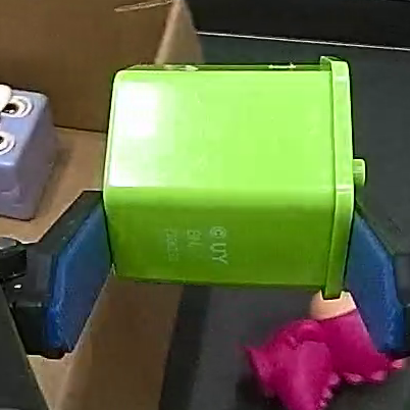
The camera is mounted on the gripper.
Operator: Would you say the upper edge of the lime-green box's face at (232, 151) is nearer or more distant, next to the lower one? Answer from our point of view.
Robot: More distant.
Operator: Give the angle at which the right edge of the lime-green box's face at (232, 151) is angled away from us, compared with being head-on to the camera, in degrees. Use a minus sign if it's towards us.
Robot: -6
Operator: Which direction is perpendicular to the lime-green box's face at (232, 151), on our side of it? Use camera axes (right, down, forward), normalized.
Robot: x=-0.12, y=-0.40, z=-0.91
